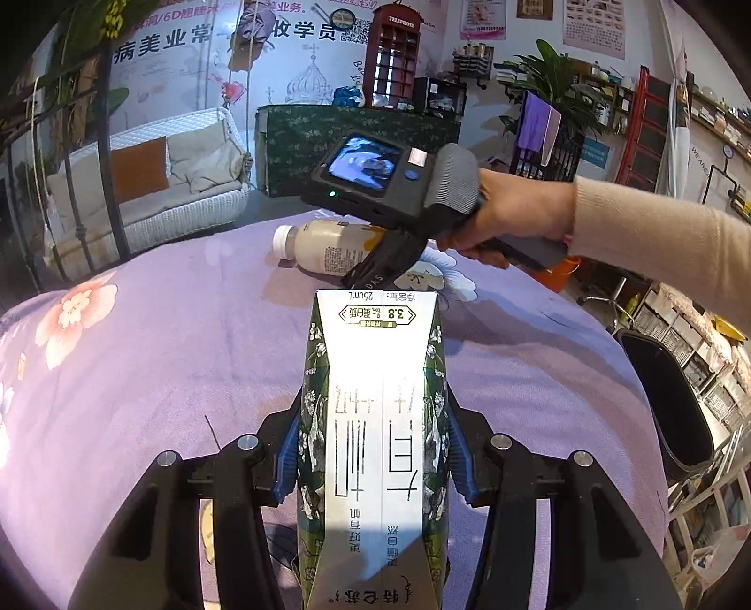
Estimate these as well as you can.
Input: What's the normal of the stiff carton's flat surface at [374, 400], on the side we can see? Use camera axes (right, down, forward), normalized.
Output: (-0.01, -0.55, -0.84)
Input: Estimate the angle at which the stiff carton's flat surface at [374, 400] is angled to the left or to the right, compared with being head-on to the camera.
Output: left by 1°
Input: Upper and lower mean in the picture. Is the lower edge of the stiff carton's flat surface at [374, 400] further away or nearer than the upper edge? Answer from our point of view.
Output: nearer
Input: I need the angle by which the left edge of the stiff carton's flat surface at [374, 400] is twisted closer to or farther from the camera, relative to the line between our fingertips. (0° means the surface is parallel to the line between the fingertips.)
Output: farther by 1°
